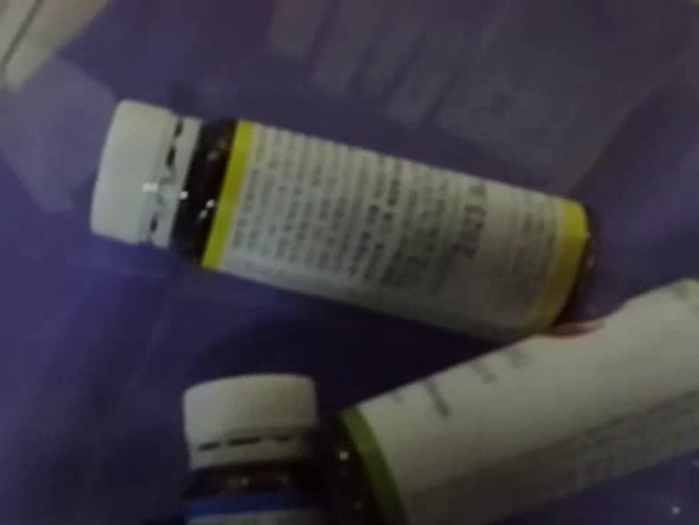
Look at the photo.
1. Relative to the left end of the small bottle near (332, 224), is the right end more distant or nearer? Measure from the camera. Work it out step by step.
Ends: right (584, 289); left (99, 163)
Axis, left to right (right, down, forward): (0.94, 0.27, 0.20)
Result: more distant
